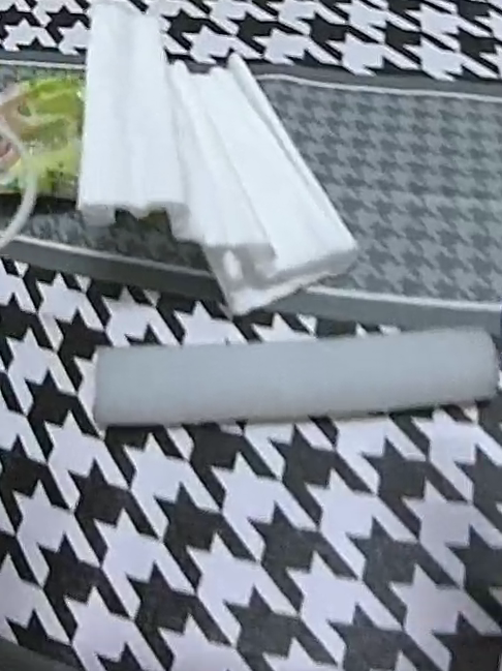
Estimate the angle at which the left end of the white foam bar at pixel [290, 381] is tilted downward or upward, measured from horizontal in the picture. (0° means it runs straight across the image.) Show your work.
Ends: left [82, 386]; right [496, 356]
Result: downward by 4°
